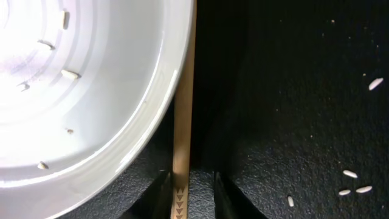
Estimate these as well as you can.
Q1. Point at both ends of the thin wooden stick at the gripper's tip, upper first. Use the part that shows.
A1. (194, 0) and (175, 218)

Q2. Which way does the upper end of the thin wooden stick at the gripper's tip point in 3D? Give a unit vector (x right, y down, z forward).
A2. x=0.09, y=-0.98, z=-0.15

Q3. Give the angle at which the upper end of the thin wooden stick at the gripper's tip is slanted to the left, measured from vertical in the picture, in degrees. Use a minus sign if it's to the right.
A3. -5

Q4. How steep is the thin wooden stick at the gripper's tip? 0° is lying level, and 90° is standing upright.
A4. 1°

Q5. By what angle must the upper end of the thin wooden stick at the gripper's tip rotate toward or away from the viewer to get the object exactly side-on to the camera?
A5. turn it away from the viewer by 11°

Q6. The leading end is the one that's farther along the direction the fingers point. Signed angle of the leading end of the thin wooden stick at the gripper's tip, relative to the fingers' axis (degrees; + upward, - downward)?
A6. 74

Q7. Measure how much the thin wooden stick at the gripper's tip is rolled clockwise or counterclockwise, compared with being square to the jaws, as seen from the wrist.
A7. clockwise by 5°

